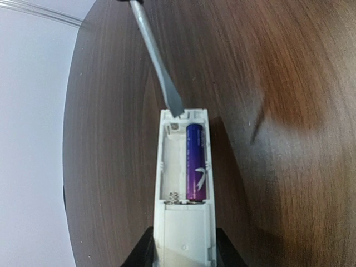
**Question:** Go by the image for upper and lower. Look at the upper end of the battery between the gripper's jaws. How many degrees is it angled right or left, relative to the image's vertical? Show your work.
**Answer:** Ends: upper (194, 124); lower (197, 201)
Result: 2 deg left.

